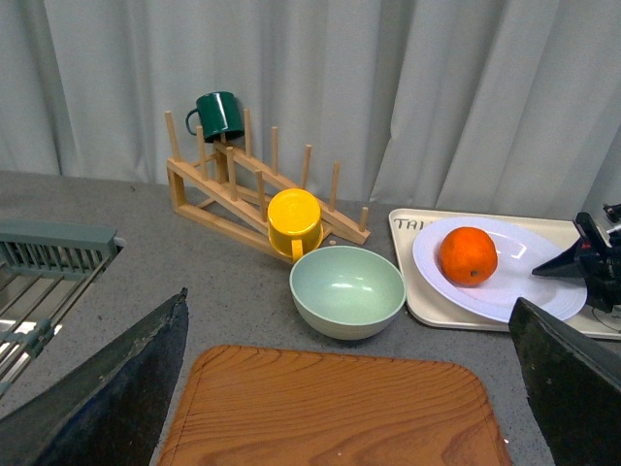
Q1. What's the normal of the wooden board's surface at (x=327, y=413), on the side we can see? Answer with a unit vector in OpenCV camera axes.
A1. (0.07, -0.83, -0.55)

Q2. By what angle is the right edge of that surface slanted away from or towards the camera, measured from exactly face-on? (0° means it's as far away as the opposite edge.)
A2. 7 degrees away.

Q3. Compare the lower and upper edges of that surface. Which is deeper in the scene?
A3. Upper.

